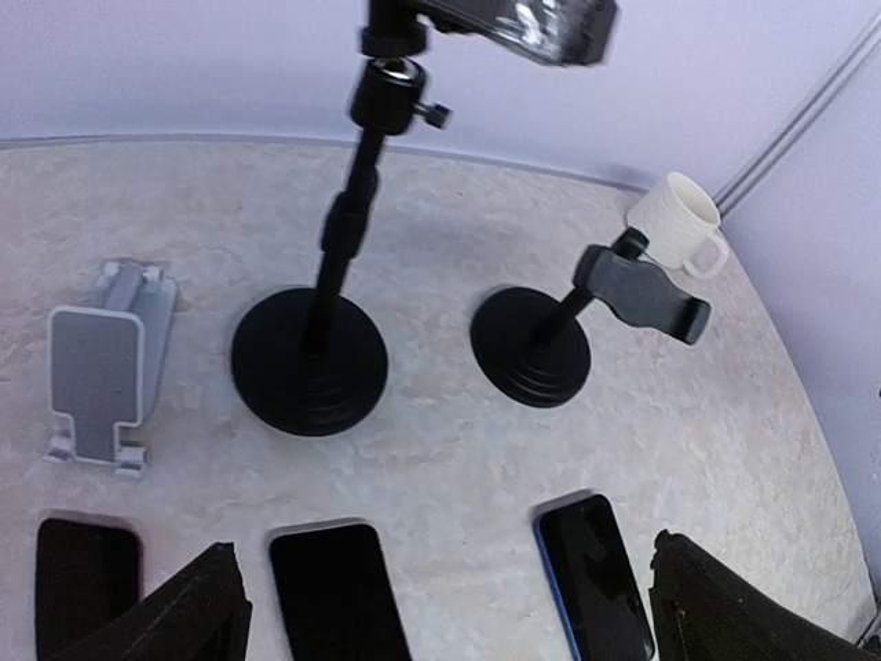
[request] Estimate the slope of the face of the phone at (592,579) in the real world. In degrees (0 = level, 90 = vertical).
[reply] 2 degrees
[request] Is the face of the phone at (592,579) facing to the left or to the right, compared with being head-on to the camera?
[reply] right
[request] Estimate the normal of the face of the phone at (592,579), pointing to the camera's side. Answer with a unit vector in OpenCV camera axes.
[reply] x=0.33, y=-0.50, z=-0.80
